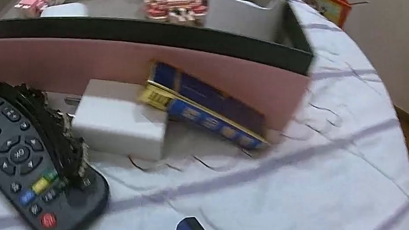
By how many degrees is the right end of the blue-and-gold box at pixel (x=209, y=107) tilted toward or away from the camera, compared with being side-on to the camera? 23° away
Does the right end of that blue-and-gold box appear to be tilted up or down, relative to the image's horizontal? Down
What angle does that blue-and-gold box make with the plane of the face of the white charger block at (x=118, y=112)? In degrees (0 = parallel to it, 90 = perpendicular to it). 23°
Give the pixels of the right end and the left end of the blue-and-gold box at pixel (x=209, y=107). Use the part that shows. (x=269, y=141) and (x=147, y=77)
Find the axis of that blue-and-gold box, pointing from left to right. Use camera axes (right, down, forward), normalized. x=0.84, y=0.40, z=0.37
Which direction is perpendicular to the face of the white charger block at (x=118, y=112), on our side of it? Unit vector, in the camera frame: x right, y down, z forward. x=0.16, y=-0.62, z=-0.77
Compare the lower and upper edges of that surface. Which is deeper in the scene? Upper
